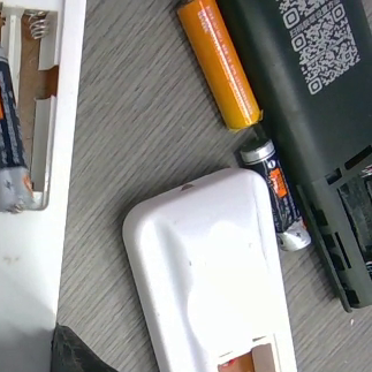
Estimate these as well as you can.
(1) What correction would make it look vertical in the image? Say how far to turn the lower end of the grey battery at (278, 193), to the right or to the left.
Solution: Turn it 22 deg to the left
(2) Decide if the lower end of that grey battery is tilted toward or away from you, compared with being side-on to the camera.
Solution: Away from me
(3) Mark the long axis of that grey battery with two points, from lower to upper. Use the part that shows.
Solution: (300, 249) and (255, 138)
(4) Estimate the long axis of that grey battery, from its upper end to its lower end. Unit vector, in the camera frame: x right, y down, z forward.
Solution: [0.41, 0.84, 0.36]
